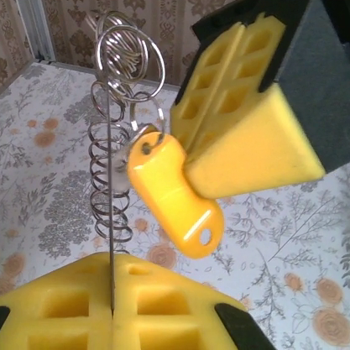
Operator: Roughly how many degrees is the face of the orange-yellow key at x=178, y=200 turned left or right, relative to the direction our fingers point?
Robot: Right by 26 degrees
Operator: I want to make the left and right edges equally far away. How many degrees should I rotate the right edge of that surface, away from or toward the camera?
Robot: Turn it toward the camera by 36 degrees
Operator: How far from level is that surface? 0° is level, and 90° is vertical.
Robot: 50 degrees
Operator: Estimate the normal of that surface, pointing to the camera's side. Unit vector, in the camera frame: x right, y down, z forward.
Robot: (0.57, 0.06, -0.82)
